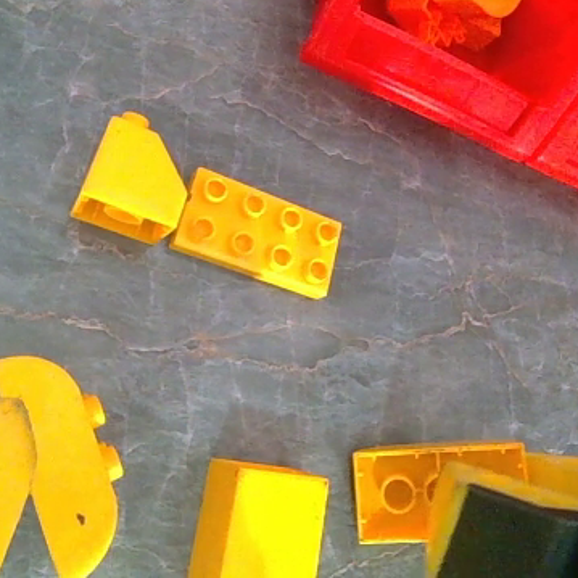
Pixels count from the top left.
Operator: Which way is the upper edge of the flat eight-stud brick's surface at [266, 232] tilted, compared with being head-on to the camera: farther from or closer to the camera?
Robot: Farther
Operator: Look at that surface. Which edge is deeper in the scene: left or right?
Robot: Right
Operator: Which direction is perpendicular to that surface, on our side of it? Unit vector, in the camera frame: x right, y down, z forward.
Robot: x=0.41, y=-0.10, z=-0.91
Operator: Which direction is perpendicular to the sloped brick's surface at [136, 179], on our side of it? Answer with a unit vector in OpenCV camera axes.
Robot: x=0.41, y=-0.11, z=-0.91
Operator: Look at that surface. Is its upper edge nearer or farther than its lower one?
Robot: Farther
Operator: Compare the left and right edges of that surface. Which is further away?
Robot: Right
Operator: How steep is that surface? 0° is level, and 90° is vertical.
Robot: 1 degree
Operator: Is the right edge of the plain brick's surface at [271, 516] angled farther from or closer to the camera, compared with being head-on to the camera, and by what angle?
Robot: 23 degrees farther
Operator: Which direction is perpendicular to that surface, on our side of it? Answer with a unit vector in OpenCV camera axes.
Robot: x=0.40, y=-0.10, z=-0.91
